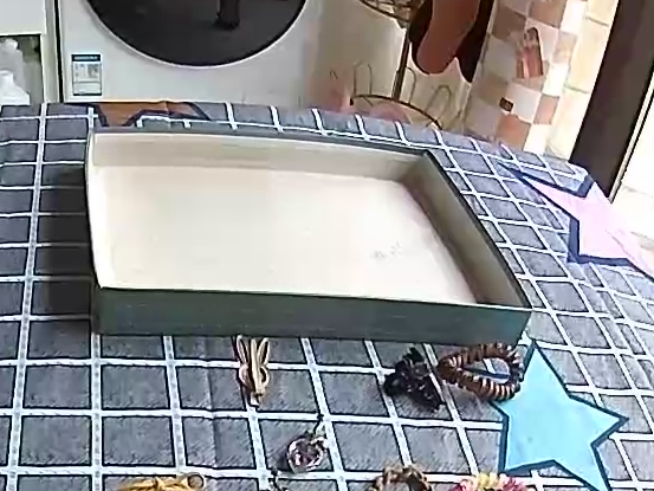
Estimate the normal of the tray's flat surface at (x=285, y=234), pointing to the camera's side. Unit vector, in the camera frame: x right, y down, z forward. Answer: [0.21, -0.81, -0.54]
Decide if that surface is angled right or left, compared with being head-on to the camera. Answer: Right.
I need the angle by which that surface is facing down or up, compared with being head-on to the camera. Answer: Up by 57 degrees.
